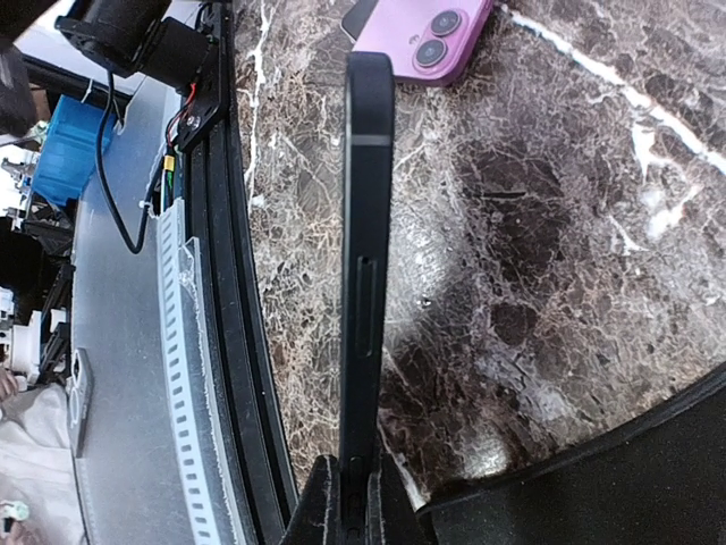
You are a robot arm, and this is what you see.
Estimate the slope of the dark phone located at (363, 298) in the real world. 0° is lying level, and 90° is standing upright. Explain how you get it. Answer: Ends: upper (373, 52); lower (351, 544)
Axis, lower to upper (right, down, forward): x=0.04, y=-0.94, z=-0.34
Up: x=-0.59, y=-0.17, z=-0.79
Result: 24°.
